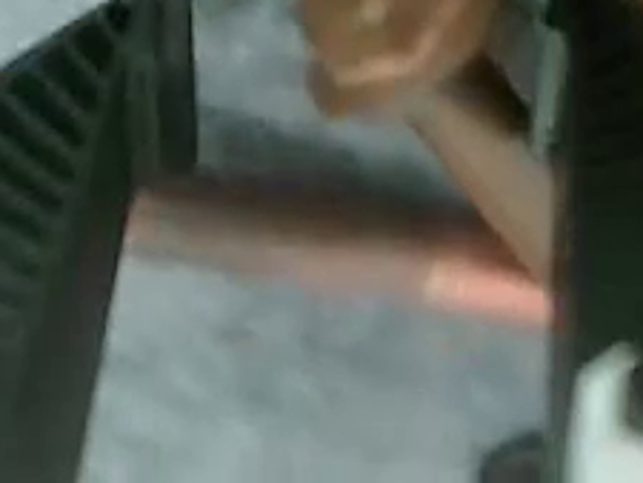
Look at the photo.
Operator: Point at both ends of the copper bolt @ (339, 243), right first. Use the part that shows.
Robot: (553, 285) and (133, 202)
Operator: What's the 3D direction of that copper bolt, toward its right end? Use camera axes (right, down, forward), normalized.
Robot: (0.97, 0.17, 0.16)
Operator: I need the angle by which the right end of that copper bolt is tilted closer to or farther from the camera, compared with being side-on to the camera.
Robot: 10° farther from the camera
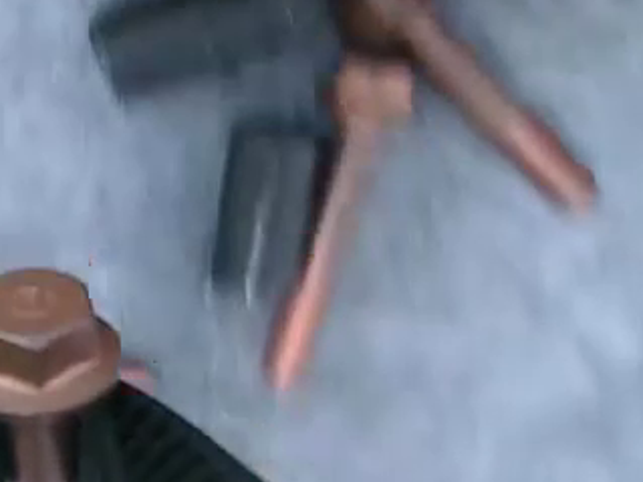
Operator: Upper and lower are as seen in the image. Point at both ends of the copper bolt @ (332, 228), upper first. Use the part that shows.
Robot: (388, 60) and (278, 390)
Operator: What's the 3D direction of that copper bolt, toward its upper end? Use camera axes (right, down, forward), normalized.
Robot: (0.28, -0.89, -0.36)
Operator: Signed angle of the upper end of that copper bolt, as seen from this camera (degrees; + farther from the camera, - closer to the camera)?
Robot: -21
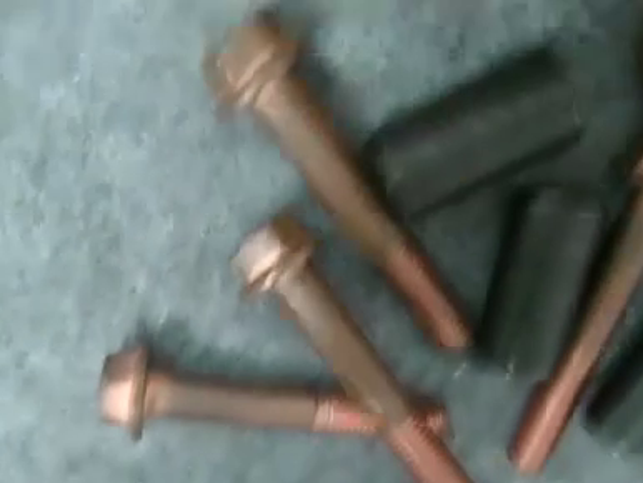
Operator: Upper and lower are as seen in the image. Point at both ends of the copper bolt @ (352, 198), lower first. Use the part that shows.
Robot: (465, 347) and (228, 35)
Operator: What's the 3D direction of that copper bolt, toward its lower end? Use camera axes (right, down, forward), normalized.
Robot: (0.62, 0.74, 0.27)
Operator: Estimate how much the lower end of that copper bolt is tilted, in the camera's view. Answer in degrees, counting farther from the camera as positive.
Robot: 15
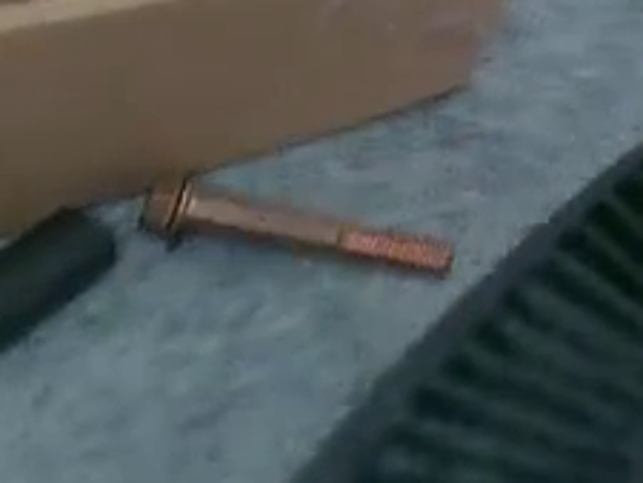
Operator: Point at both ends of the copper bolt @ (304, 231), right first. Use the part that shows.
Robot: (452, 259) and (146, 200)
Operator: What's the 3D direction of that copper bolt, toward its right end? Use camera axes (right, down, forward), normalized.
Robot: (0.96, 0.25, 0.11)
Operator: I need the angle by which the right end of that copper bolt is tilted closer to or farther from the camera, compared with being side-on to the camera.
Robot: 6° farther from the camera
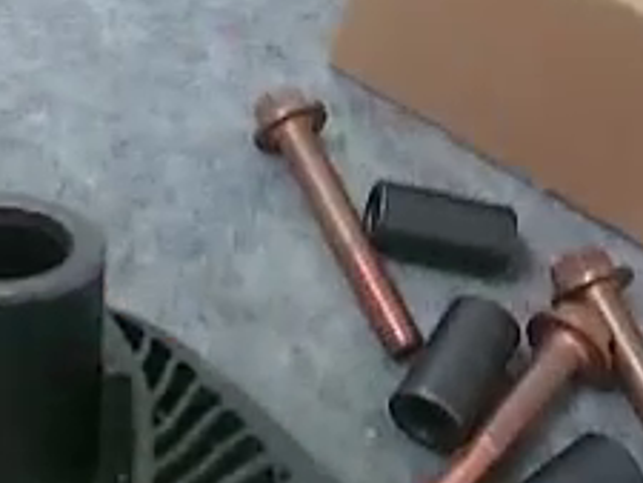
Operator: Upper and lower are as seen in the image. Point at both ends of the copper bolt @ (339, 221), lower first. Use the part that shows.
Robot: (409, 356) and (271, 91)
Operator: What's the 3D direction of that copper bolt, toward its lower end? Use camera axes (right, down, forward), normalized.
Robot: (0.41, 0.83, -0.38)
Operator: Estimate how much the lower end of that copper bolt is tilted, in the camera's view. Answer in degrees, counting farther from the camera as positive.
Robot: -23
